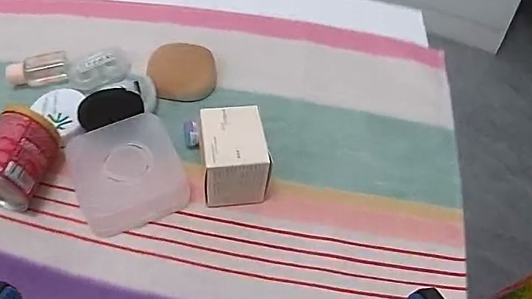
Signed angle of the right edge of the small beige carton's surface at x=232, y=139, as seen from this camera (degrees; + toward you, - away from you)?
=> -2
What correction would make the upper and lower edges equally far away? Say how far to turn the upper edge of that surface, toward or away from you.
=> turn it toward me by 37°
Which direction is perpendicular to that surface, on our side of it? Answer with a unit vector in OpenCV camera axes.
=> x=0.09, y=-0.58, z=-0.81
